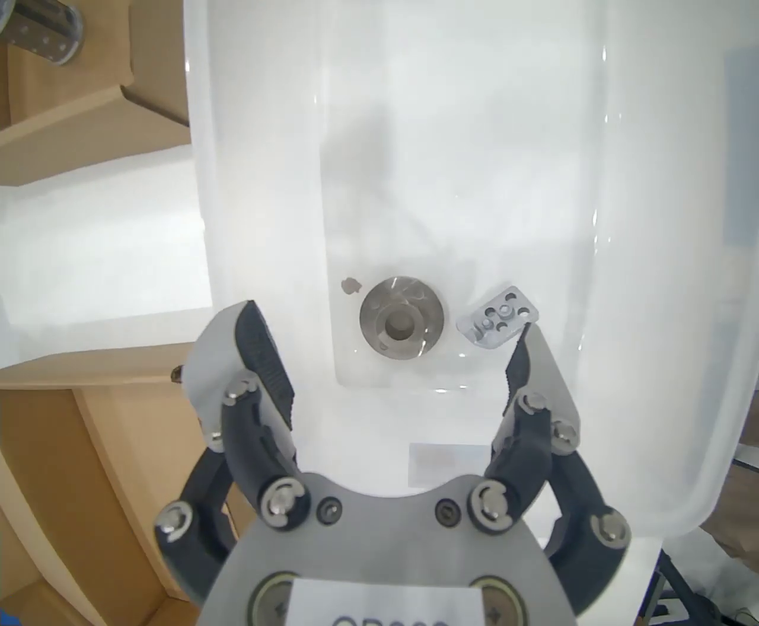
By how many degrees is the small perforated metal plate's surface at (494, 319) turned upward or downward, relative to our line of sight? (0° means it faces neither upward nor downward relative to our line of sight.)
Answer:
down by 17 deg
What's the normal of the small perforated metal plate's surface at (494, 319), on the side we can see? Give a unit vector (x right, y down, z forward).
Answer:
(-0.13, 0.26, -0.96)
